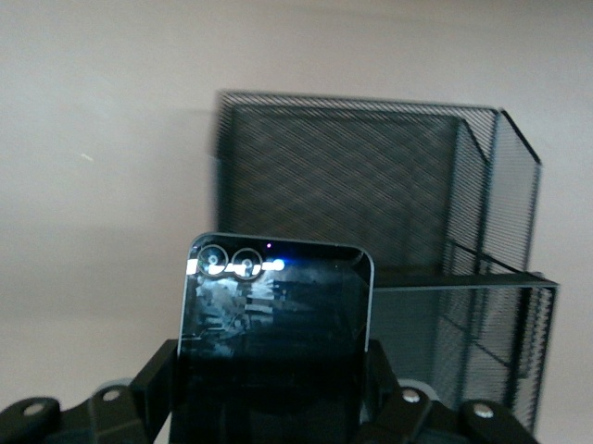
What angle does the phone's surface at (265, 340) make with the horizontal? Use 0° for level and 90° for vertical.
13 degrees
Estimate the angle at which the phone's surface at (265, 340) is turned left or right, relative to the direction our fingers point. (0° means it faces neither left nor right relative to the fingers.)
0 degrees
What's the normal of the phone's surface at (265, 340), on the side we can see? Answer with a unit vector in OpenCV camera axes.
x=0.01, y=-0.04, z=-1.00
